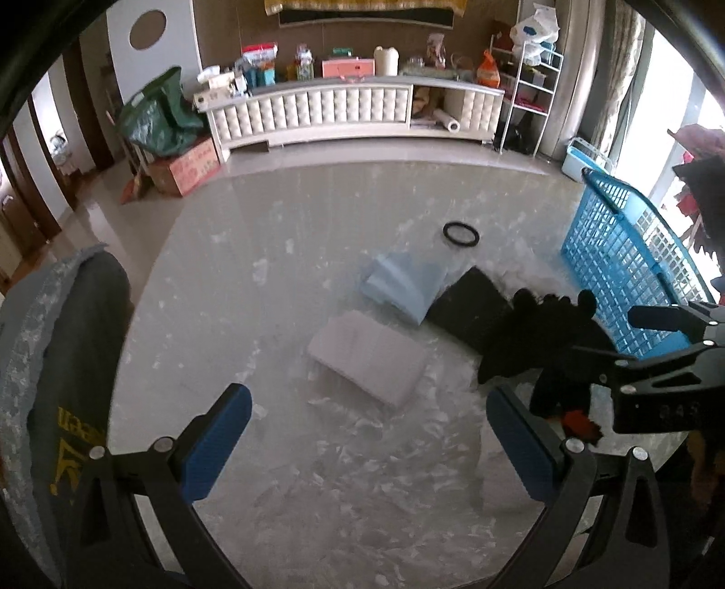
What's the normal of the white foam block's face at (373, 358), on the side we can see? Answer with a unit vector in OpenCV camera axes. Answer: x=0.00, y=-0.58, z=-0.82
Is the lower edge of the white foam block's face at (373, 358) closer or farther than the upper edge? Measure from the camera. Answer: Closer.
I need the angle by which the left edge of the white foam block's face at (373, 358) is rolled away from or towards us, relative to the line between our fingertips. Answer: 1 degree away from us.
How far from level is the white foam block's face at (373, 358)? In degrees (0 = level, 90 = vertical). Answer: 0 degrees.
